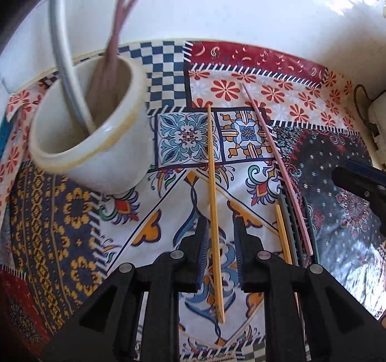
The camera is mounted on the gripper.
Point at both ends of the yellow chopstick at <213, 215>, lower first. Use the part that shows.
<221, 323> and <209, 105>
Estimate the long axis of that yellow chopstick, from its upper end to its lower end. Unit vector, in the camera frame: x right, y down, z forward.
x=0.01, y=0.96, z=-0.28
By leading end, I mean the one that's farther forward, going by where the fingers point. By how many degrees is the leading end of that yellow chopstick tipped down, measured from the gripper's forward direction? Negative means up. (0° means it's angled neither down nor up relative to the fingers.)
-58
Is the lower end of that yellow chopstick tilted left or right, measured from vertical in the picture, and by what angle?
3° right
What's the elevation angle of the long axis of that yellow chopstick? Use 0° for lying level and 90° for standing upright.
1°
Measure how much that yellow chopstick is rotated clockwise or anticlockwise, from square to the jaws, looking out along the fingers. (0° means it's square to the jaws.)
4° anticlockwise
